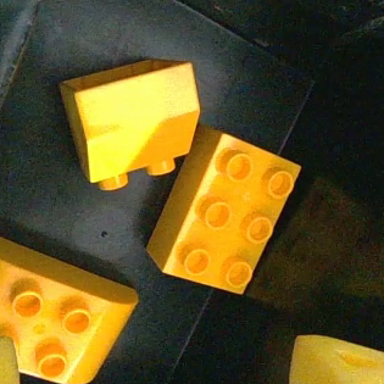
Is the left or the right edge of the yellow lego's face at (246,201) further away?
The right edge.
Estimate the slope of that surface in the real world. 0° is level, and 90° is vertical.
1 degree.
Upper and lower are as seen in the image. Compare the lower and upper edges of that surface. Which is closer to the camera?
The upper edge.
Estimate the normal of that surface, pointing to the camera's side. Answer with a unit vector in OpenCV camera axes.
(0.35, 0.29, -0.89)
